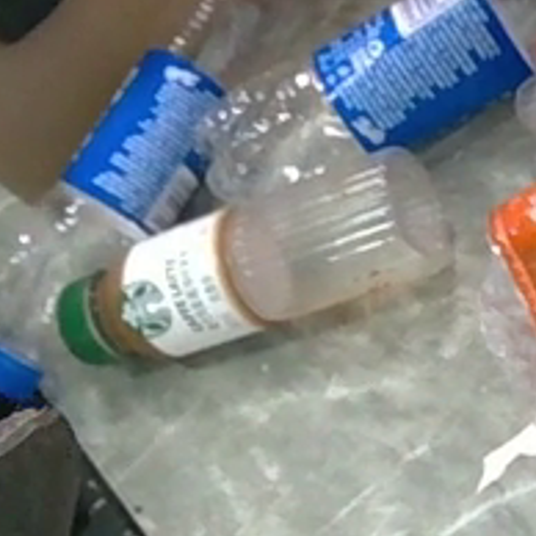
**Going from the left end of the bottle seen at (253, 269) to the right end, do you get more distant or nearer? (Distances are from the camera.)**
Nearer.

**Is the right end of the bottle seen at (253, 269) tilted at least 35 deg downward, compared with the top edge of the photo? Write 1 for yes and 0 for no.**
0

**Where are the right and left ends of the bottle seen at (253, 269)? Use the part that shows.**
(438, 196) and (59, 346)

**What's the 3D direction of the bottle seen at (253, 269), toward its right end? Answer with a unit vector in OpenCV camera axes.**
x=0.82, y=-0.33, z=-0.47

